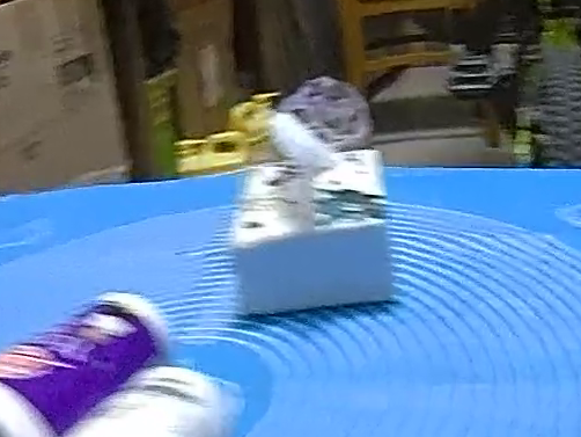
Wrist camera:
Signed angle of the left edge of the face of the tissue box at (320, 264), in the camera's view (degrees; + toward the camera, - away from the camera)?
-1
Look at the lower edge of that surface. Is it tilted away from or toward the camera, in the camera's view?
away
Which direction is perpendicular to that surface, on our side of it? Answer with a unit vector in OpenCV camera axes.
[-0.05, 0.30, -0.95]
